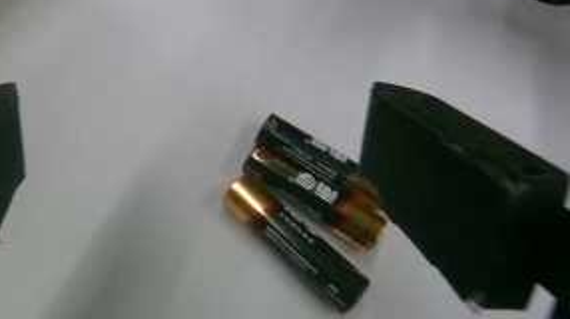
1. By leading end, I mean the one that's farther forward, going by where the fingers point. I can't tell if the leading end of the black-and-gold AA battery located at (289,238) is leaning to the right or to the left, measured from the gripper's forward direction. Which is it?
left
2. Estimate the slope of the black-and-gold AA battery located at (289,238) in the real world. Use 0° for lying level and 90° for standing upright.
1 degree
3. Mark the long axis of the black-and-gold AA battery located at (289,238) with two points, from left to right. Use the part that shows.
(231,184) and (356,301)
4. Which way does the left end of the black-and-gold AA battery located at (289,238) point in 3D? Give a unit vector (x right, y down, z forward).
[-0.75, -0.65, 0.10]
